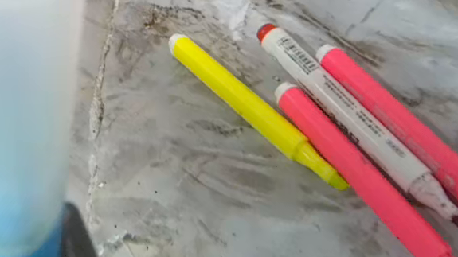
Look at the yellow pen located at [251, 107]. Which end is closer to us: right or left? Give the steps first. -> Ends: right [346, 189]; left [171, 37]
Axis, left to right (right, down, forward): [0.70, 0.62, -0.35]
Result: the right end
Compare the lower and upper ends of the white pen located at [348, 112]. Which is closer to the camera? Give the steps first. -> Ends: upper [263, 26]; lower [454, 219]
Axis, lower to upper (right, down, forward): [-0.57, -0.73, 0.38]
Result: the lower end
